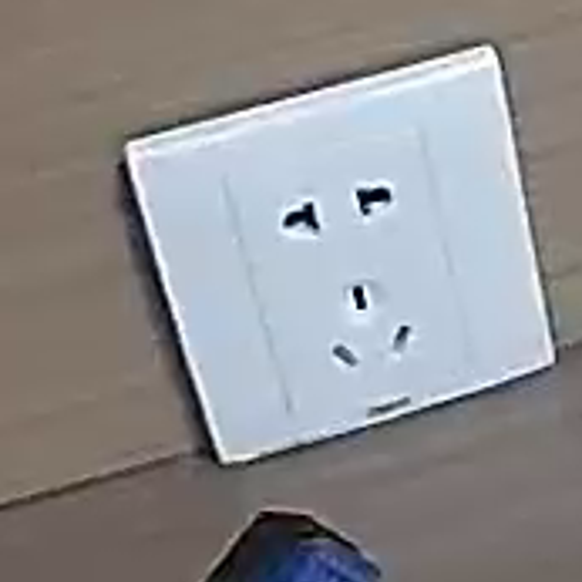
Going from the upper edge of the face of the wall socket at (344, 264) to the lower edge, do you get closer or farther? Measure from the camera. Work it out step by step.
Normal (right, down, forward): x=0.17, y=0.51, z=-0.84
Result: farther
